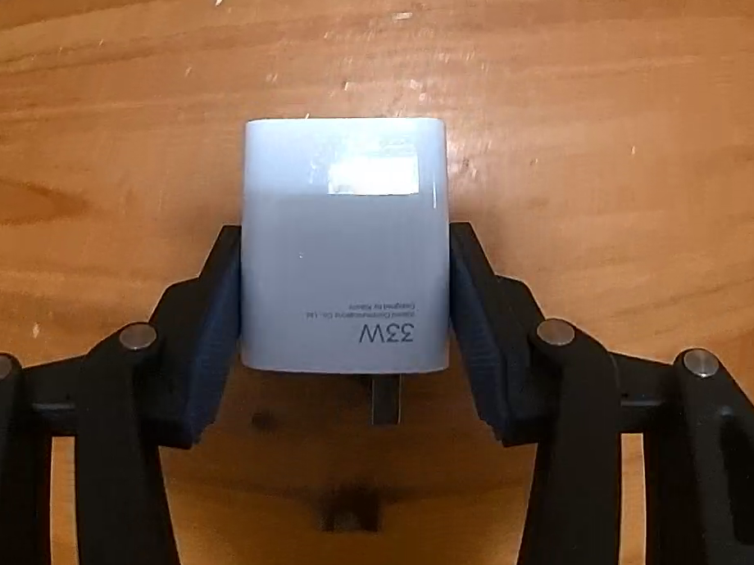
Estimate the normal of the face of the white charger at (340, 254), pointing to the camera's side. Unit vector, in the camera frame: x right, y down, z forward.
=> x=-0.01, y=0.13, z=-0.99
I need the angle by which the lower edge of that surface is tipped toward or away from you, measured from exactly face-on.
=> away by 4°
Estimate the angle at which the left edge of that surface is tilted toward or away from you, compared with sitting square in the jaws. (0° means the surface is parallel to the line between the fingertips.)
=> away by 4°
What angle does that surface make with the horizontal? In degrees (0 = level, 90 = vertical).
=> 1°
